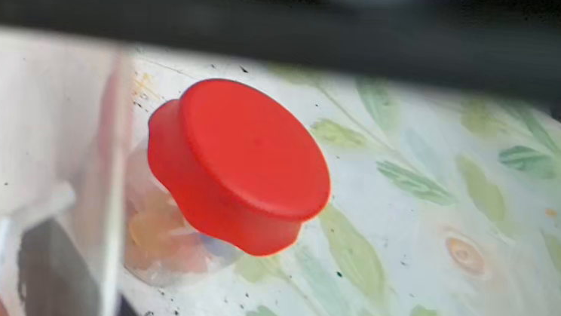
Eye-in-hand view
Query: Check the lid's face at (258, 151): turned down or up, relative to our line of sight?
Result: Up.
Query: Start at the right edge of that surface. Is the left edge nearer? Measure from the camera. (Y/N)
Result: Y
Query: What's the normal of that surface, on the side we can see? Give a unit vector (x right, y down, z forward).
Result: [0.58, -0.45, -0.67]
